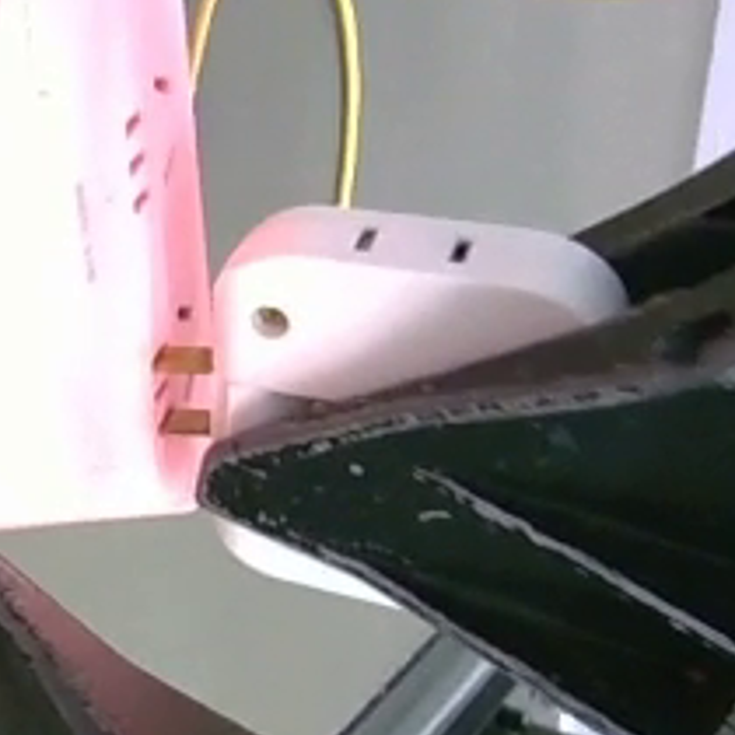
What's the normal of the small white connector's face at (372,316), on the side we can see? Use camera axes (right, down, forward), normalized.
(-0.11, 0.58, -0.81)

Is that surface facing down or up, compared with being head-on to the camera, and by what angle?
34° down

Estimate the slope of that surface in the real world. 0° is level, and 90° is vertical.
75°

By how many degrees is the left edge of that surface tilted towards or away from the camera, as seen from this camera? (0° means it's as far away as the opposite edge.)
7° away

